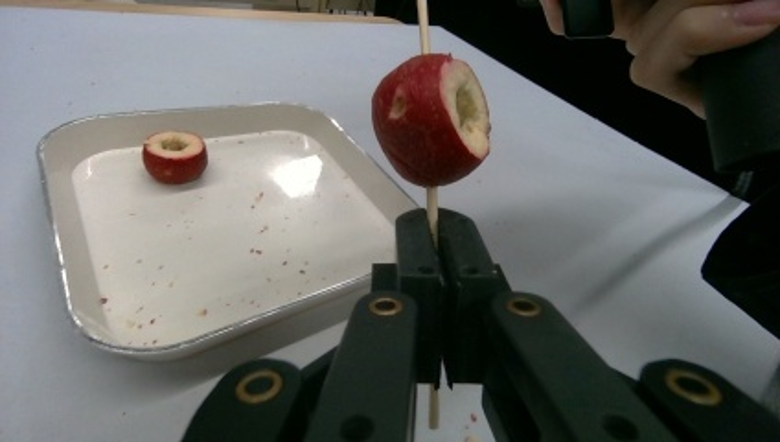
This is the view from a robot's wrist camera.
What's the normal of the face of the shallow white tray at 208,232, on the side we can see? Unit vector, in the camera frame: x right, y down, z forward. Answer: (0.23, -0.73, -0.64)
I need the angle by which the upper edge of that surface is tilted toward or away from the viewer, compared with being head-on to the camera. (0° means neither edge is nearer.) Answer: Away by 46°.
